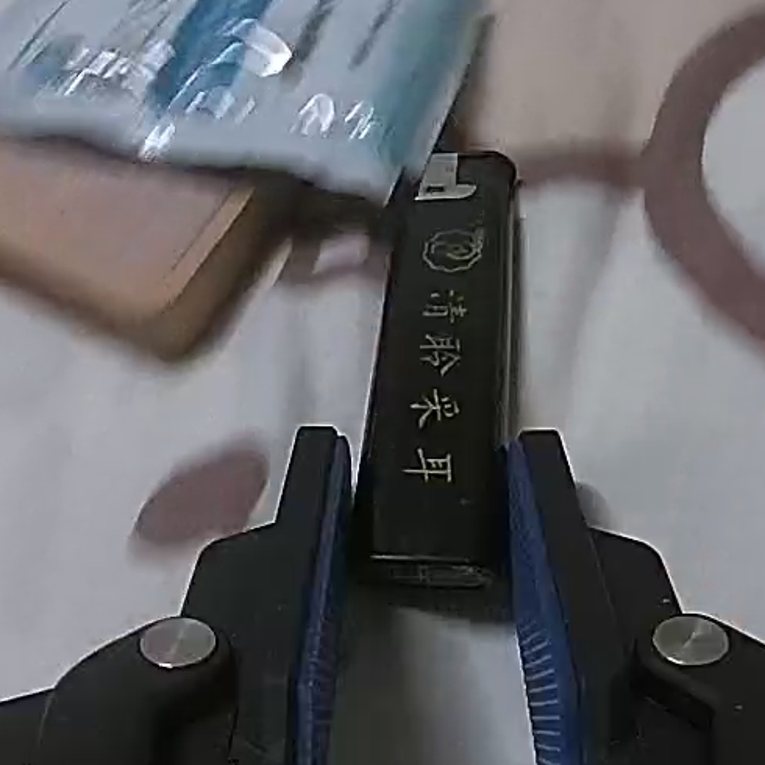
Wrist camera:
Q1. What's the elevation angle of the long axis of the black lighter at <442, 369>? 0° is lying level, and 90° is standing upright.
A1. 4°

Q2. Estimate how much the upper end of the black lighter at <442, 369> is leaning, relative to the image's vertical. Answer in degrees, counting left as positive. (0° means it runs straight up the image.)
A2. -4

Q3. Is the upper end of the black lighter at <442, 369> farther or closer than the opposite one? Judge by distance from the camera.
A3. farther

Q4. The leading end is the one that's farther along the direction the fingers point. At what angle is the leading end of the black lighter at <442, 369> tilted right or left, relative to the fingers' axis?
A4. 5° right

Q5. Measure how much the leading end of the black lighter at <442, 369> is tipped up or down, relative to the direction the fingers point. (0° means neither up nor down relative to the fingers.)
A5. 29° up

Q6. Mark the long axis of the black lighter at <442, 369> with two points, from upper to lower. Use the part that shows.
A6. <459, 150> and <425, 587>

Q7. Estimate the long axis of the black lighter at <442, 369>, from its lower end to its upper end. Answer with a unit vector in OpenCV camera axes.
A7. x=0.10, y=-0.81, z=0.58

